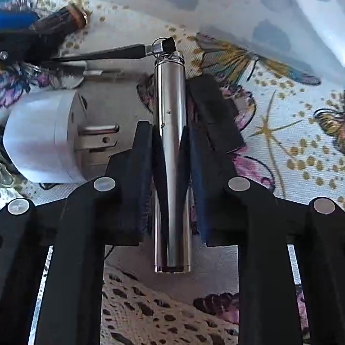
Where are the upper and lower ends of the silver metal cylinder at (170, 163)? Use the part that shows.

(169, 52) and (172, 272)

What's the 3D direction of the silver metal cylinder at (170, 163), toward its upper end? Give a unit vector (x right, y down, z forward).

(-0.02, -0.98, 0.21)

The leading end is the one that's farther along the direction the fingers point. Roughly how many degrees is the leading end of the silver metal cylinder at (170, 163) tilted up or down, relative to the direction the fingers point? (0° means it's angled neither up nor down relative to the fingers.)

41° up

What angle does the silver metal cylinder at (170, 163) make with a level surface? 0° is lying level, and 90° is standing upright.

4°

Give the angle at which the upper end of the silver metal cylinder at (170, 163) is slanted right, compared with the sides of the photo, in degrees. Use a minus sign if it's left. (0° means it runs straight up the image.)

-1

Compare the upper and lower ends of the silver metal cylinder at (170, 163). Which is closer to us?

the lower end

